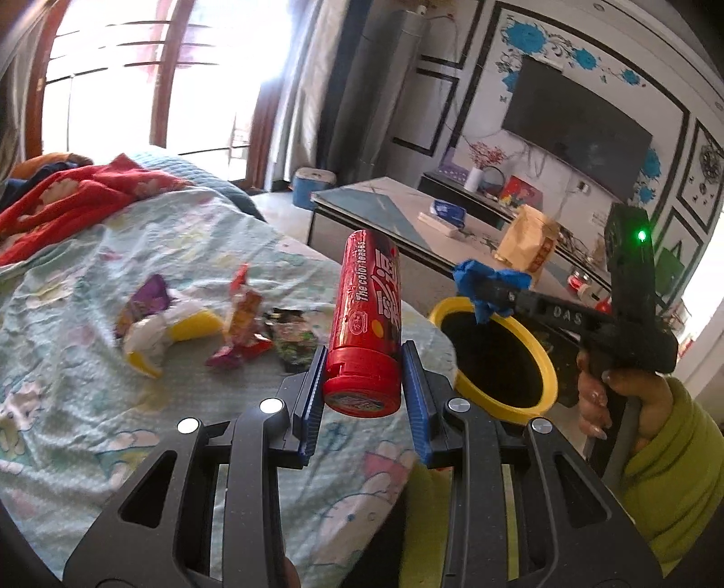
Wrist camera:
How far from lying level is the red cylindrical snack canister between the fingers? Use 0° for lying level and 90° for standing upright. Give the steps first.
Ends: upper (371, 229); lower (363, 418)
Axis, lower to upper (right, down, forward): [0.05, -0.77, 0.64]
Up: [0.26, -0.76, -0.59]
Result: 13 deg
